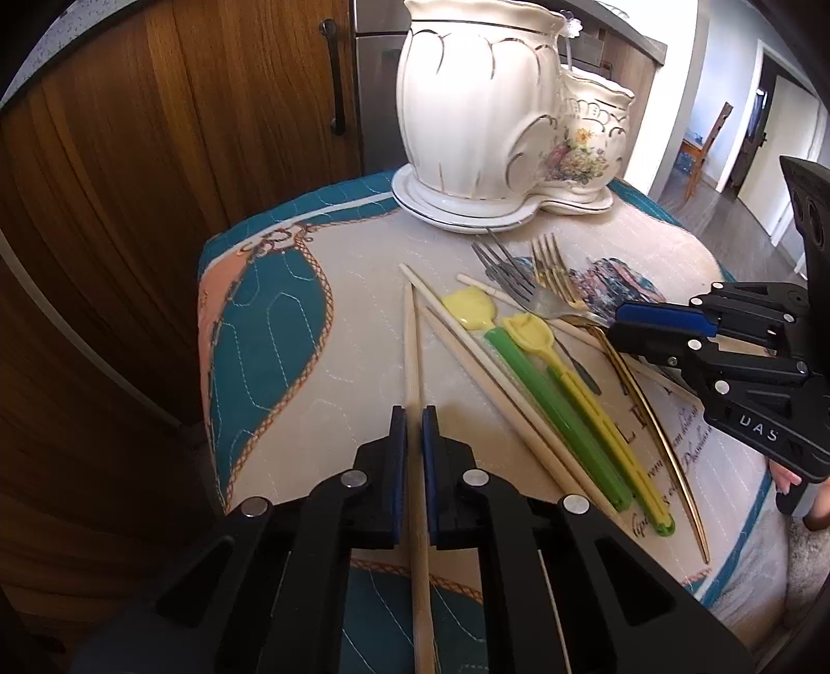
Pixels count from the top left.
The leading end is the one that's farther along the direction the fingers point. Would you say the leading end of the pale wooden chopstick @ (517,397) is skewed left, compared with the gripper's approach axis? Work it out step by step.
Ends: upper (399,264); lower (624,533)
Axis, lower to upper (right, down, forward): [-0.54, -0.69, 0.49]
Fingers: [-0.02, -0.26, 0.97]
Result: yes
